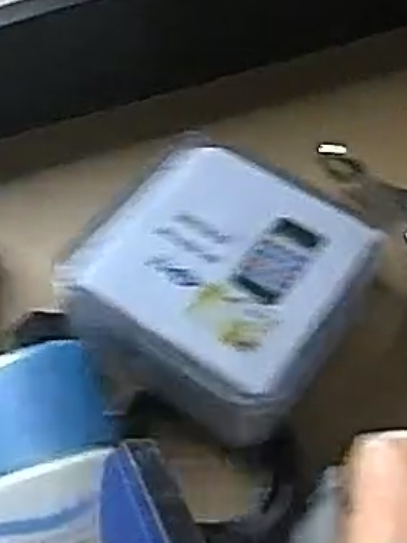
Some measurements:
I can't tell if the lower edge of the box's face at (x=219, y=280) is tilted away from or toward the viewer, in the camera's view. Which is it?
Toward

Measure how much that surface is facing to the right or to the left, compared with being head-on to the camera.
5° right

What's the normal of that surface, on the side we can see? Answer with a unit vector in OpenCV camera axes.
(0.06, -0.59, -0.81)

